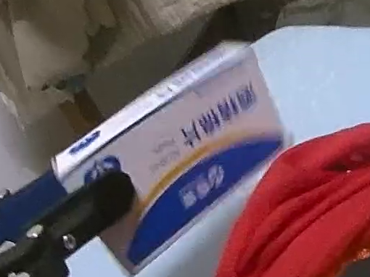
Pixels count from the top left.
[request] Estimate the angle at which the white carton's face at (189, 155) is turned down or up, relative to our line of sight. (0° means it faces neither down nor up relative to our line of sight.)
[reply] Down by 16 degrees.
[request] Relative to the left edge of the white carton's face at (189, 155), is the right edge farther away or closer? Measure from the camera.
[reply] Farther away.
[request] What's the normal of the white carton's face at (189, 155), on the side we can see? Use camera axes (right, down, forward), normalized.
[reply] [0.35, 0.23, -0.91]
